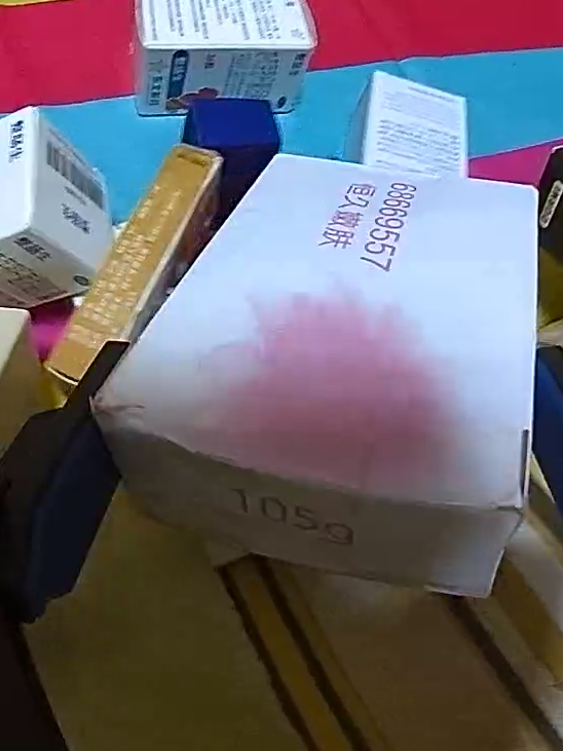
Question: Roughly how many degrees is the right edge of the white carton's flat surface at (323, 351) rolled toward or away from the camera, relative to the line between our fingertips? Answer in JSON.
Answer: {"direction": "toward", "degrees": 2}

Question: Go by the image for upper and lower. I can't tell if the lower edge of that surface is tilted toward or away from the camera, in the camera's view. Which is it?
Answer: toward

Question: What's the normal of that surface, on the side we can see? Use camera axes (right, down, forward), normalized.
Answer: [-0.07, -0.64, -0.77]

